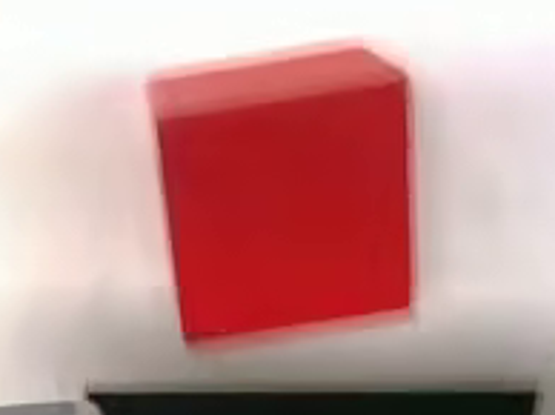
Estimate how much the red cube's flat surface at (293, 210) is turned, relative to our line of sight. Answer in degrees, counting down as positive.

16

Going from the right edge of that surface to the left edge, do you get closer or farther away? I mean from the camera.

closer

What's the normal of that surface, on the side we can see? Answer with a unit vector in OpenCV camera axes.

(0.19, 0.28, -0.94)

